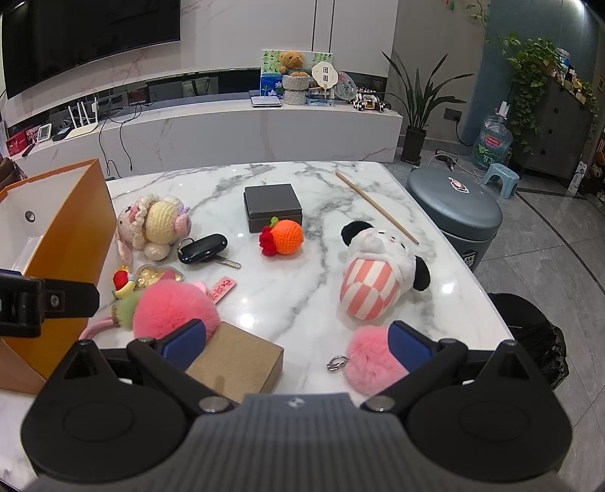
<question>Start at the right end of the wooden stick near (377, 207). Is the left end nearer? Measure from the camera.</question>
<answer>no</answer>
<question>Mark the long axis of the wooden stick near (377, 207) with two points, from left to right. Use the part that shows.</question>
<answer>(335, 172) and (418, 244)</answer>
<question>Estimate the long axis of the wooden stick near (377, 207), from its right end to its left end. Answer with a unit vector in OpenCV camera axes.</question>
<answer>[-0.46, -0.62, 0.64]</answer>
